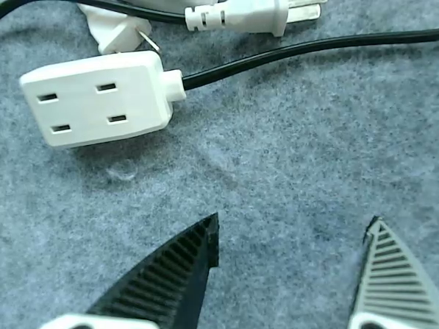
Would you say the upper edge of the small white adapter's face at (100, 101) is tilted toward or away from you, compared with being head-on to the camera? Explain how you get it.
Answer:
Normal (right, down, forward): [-0.01, 0.47, -0.88]
Result: toward
